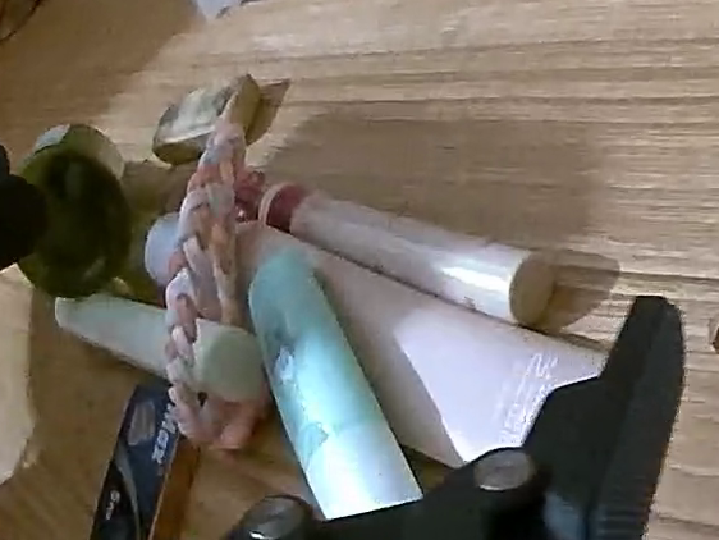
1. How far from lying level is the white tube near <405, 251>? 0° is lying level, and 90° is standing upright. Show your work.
Ends: right <551, 299>; left <262, 196>
Axis, left to right (right, down, forward): x=0.68, y=0.24, z=-0.70
Up: x=-0.55, y=-0.51, z=-0.66
Result: 2 degrees.
